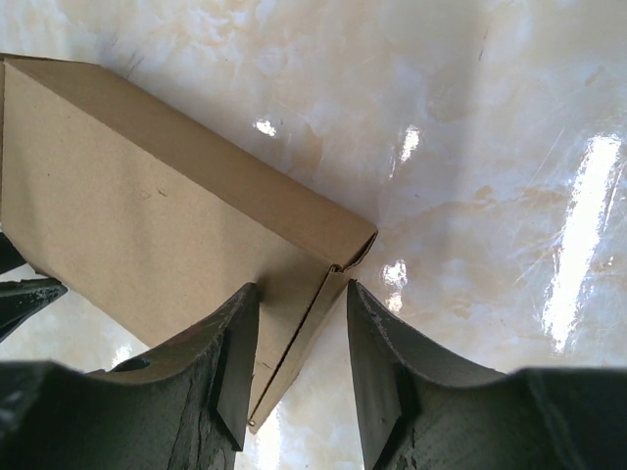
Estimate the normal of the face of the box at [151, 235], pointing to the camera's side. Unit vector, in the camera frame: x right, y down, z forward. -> x=-0.40, y=0.27, z=-0.88
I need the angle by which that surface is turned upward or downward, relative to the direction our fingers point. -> up by 32 degrees
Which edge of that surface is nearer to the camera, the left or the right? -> right
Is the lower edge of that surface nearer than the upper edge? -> no
